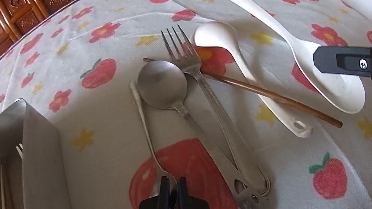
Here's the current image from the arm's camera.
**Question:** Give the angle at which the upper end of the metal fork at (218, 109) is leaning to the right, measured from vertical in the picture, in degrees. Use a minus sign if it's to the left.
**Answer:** -29

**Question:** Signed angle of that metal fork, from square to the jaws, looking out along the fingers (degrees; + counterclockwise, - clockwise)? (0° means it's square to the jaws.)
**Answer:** 26

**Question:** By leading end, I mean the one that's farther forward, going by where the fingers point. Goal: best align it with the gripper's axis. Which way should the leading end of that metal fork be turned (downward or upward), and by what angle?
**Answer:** Turn it 46° down

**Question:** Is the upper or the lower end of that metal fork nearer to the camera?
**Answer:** Lower

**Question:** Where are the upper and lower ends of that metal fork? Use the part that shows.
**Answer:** (167, 27) and (262, 196)

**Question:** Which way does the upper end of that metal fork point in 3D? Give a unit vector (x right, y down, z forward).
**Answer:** x=-0.36, y=-0.76, z=0.54

